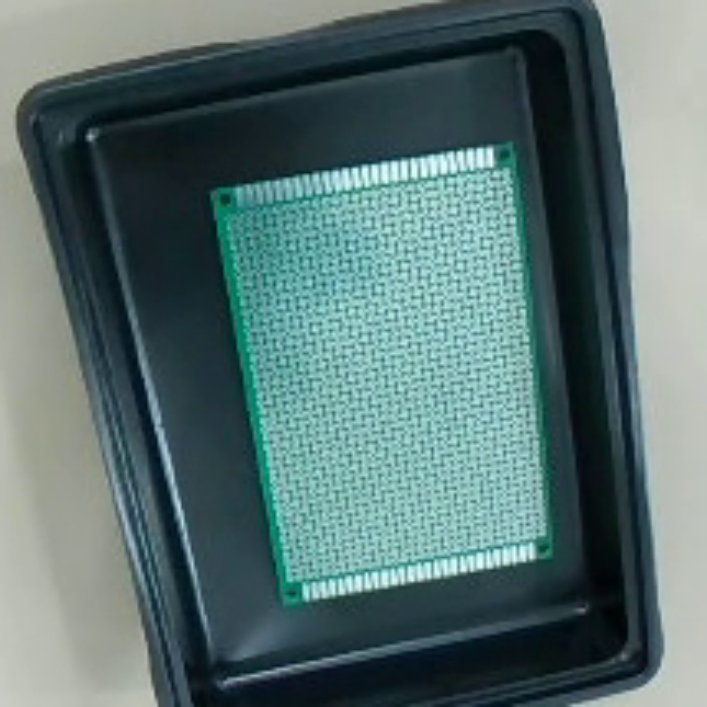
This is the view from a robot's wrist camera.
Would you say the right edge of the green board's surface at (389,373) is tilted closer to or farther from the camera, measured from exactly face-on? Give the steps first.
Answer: Normal (right, down, forward): [0.12, 0.28, -0.95]
Result: Farther
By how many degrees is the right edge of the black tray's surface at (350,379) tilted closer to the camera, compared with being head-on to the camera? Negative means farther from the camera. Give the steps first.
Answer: Normal (right, down, forward): [0.12, 0.28, -0.95]
Result: -7
